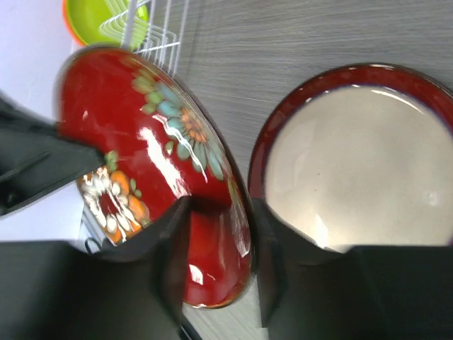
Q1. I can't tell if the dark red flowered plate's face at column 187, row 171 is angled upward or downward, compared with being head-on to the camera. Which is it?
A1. down

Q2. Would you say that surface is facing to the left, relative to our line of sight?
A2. yep

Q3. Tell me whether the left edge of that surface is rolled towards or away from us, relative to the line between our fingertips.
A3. away

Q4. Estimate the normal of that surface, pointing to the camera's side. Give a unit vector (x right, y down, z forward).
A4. (-0.52, 0.28, -0.81)

